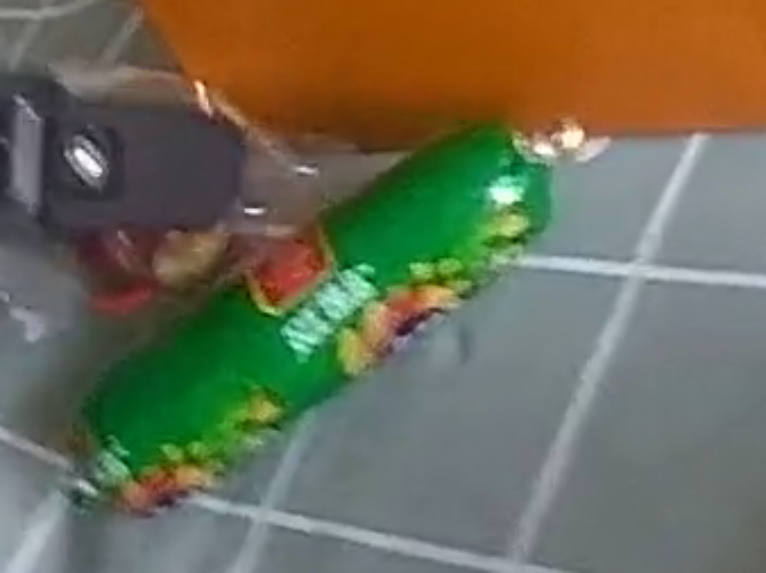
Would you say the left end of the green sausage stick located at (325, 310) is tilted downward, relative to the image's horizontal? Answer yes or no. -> Yes.
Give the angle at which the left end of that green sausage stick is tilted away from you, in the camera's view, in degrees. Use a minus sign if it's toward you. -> 7
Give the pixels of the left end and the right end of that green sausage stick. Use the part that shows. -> (83, 500) and (578, 130)
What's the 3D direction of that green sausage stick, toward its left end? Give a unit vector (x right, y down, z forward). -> (-0.82, 0.57, 0.07)
